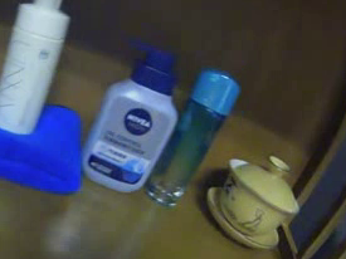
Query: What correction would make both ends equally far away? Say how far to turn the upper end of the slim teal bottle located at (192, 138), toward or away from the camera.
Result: turn it away from the camera by 21°
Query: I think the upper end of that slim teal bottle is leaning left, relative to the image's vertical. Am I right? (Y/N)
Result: N
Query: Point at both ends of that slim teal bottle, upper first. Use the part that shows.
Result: (222, 71) and (154, 203)
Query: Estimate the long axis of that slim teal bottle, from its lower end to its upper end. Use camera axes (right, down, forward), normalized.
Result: x=0.41, y=-0.85, z=-0.34
